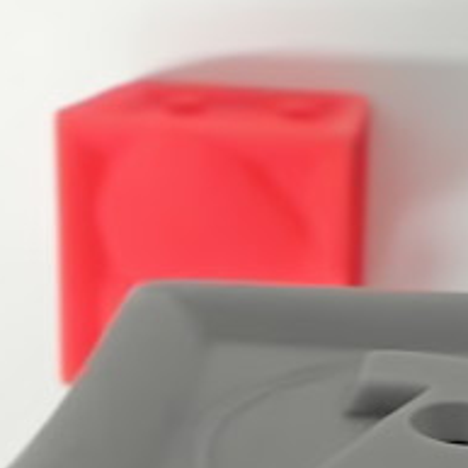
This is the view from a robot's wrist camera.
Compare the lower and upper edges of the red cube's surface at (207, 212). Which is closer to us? The upper edge
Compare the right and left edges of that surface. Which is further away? The left edge
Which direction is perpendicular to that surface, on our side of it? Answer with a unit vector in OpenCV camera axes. [-0.14, 0.22, -0.97]
